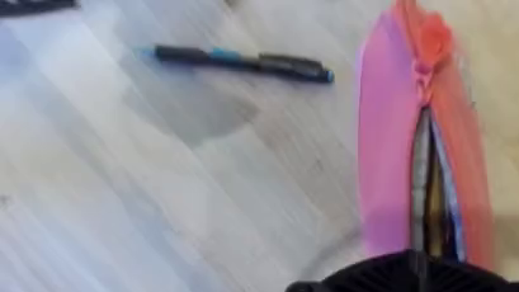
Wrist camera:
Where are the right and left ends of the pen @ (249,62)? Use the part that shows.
(334,73) and (152,51)

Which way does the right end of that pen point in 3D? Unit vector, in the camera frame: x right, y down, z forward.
x=0.94, y=0.09, z=-0.31

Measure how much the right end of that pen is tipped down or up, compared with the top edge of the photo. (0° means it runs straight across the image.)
7 deg down

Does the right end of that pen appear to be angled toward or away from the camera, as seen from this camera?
Toward the camera

